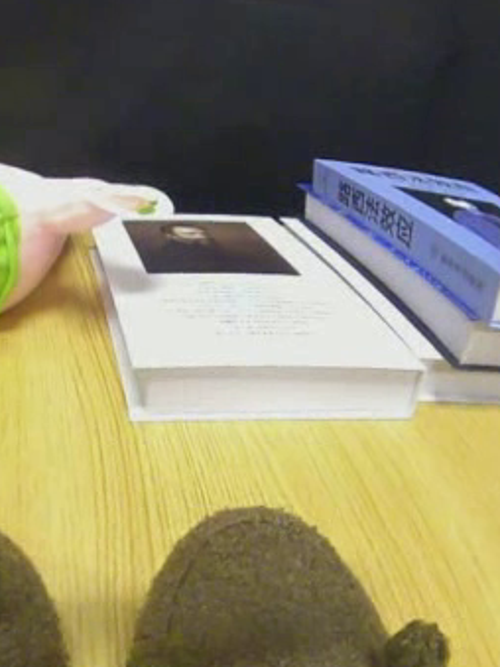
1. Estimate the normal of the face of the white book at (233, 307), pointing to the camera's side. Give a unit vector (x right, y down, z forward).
x=0.11, y=-0.87, z=-0.49
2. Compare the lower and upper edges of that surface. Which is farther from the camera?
Upper
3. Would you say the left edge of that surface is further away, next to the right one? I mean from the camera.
No
